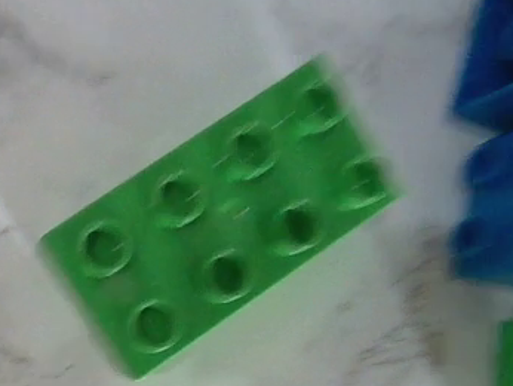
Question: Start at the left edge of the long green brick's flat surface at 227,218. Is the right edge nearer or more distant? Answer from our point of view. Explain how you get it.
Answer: Normal (right, down, forward): x=0.42, y=-0.18, z=-0.89
Result: more distant

